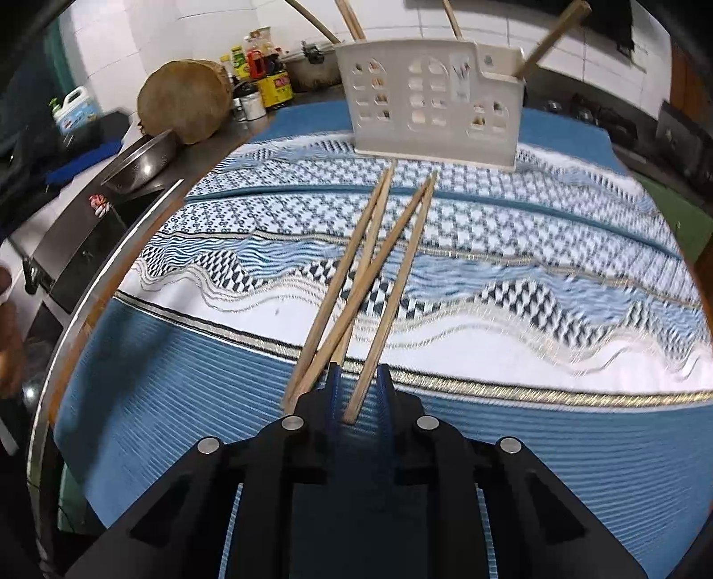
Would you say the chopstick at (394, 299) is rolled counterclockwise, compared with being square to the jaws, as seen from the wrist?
No
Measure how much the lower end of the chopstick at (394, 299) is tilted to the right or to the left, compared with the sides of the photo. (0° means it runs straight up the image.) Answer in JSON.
{"direction": "left", "degrees": 19}
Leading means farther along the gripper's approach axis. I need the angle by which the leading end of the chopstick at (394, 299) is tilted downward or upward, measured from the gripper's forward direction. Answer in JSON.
{"direction": "up", "degrees": 44}
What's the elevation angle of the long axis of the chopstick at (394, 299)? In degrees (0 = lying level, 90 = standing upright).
1°
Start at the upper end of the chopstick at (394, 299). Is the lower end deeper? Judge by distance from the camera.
No
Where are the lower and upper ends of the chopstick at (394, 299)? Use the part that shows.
(347, 423) and (435, 173)
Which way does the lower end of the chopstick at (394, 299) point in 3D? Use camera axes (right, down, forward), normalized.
x=-0.35, y=0.77, z=-0.53
